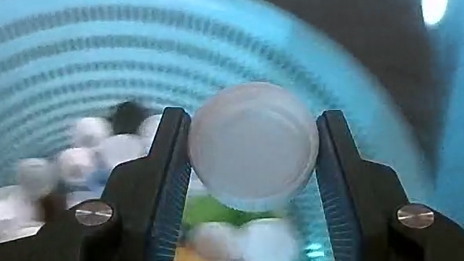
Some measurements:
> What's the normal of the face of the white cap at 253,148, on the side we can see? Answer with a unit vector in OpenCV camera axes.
x=-0.08, y=-0.17, z=-0.98
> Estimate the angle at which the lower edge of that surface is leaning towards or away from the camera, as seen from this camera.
Towards the camera by 8 degrees.
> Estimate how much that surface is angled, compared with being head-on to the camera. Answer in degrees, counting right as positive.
-2
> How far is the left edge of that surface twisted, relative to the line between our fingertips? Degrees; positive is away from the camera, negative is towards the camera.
3
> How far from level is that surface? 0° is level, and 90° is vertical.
23 degrees.
